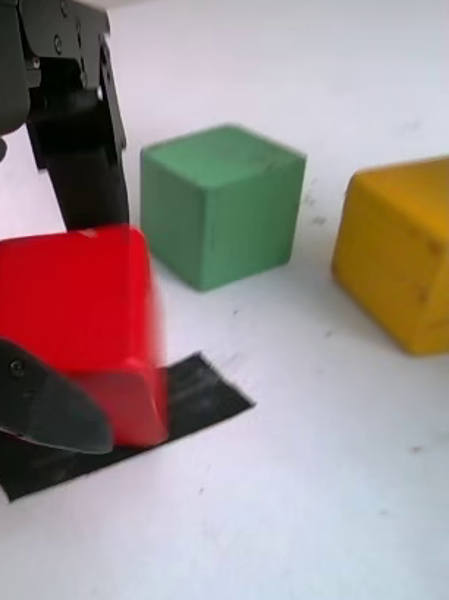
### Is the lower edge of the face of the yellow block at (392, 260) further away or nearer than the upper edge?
Further away

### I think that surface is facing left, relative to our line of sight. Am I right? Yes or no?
Yes

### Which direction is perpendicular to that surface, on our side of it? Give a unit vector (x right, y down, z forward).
(-0.88, 0.28, -0.38)

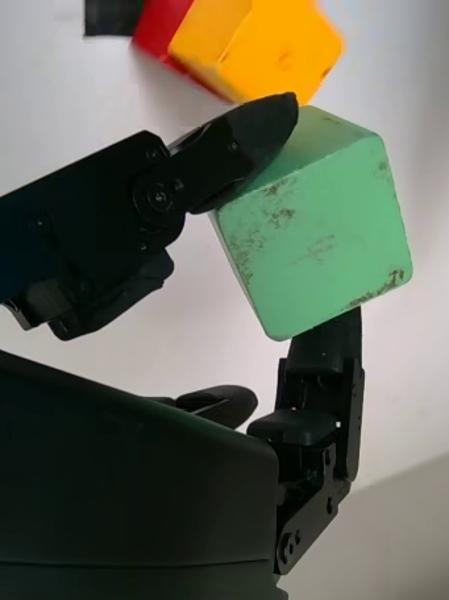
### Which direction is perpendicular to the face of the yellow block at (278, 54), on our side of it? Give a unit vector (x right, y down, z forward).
(0.40, 0.52, -0.75)

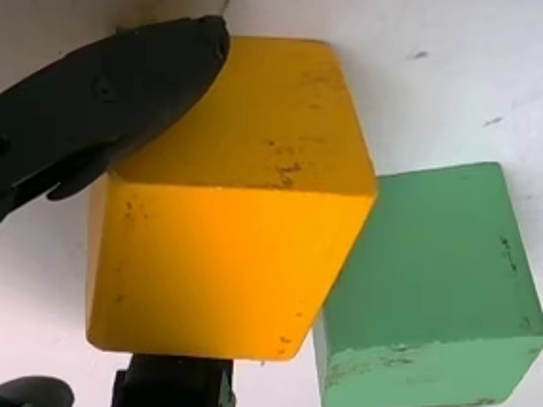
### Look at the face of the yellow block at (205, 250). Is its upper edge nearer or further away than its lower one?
Nearer

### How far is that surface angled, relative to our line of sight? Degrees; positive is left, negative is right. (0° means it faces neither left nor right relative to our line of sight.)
-6

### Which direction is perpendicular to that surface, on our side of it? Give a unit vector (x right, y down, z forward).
(0.14, 0.66, -0.74)

